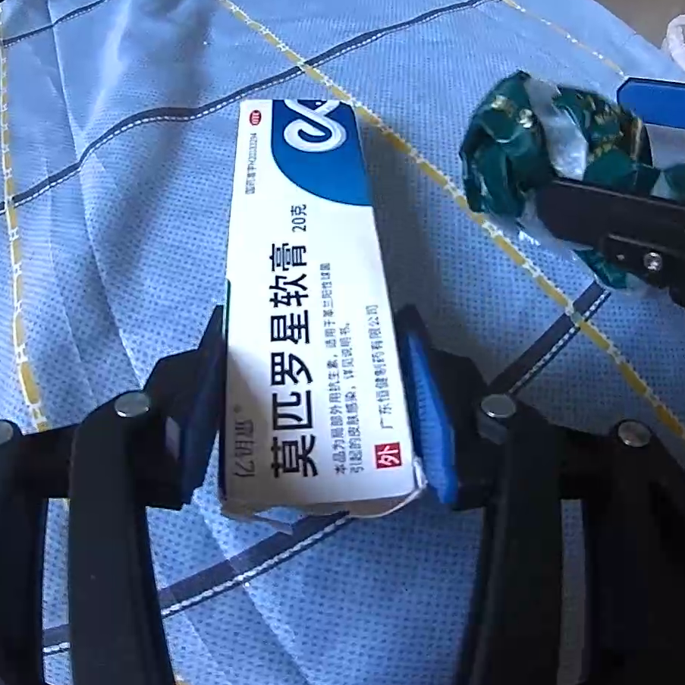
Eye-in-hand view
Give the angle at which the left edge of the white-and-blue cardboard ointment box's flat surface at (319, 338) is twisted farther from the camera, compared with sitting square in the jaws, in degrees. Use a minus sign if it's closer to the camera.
2
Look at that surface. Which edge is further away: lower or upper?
the upper edge
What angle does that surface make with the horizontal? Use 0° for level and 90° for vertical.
0 degrees
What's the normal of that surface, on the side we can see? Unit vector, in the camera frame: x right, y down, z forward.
[0.02, -0.39, -0.92]
